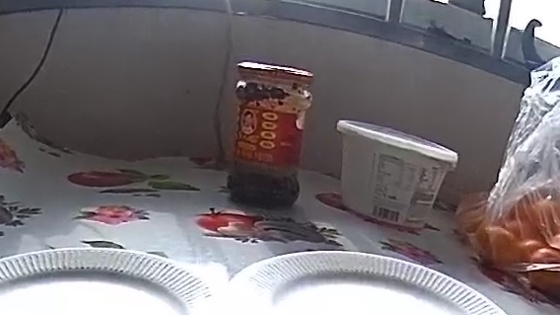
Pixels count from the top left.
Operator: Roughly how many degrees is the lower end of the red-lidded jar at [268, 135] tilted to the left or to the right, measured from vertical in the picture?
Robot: Left by 8°.
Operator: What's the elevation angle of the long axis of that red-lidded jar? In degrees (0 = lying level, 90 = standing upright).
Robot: 88°.
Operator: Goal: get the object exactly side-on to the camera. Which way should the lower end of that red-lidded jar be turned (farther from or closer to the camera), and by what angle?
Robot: Turn it closer to the camera by 8°.
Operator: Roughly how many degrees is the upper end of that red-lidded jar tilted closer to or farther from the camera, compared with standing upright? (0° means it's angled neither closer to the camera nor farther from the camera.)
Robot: Farther by 1°.
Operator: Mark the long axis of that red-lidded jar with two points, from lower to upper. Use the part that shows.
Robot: [258, 206] and [278, 65]
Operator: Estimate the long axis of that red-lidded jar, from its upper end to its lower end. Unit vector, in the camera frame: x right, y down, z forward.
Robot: x=-0.17, y=0.97, z=0.16
